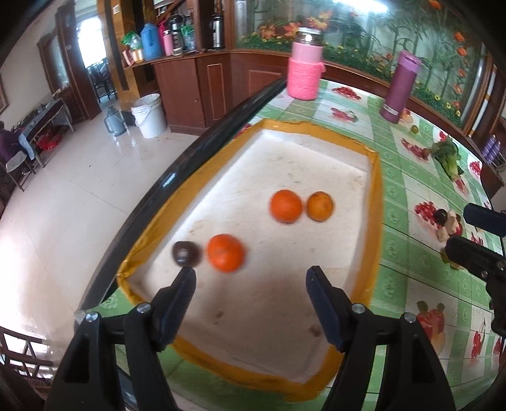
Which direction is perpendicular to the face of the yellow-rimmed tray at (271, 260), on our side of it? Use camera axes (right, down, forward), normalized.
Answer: [0.01, -0.60, -0.80]
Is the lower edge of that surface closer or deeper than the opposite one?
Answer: closer
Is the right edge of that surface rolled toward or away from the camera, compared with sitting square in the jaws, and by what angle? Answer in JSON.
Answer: {"direction": "toward", "degrees": 1}
